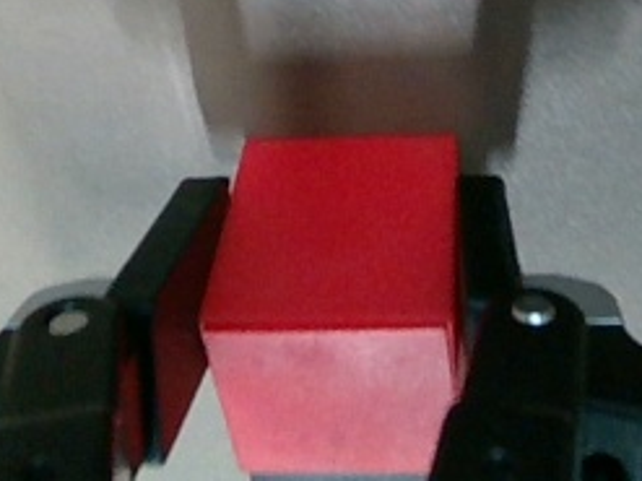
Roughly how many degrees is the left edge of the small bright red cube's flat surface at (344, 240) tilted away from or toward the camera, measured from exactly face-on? 4° away.
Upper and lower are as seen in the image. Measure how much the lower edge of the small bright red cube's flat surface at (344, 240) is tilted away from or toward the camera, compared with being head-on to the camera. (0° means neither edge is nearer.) 46° toward.
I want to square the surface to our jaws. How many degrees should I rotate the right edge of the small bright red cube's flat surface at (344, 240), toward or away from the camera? Turn it 1° away from the camera.
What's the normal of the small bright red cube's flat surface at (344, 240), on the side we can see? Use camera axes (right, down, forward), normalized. [-0.07, -0.72, -0.69]
